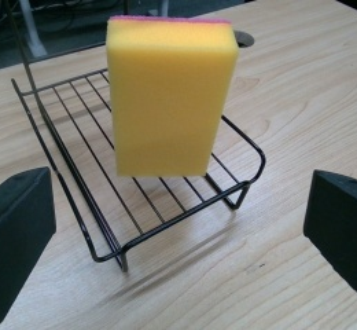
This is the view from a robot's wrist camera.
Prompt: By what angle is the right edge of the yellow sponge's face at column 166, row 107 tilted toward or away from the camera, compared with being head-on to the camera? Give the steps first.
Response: Normal (right, down, forward): x=0.10, y=0.77, z=-0.63
Result: Away by 6°

